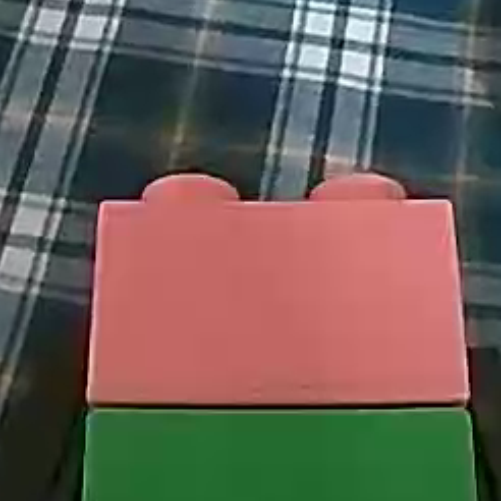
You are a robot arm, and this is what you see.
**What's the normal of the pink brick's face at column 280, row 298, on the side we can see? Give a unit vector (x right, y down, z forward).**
x=-0.02, y=-0.44, z=-0.90

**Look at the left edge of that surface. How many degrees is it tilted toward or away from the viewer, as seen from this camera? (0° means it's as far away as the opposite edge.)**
0°

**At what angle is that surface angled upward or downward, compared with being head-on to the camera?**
Up by 24°

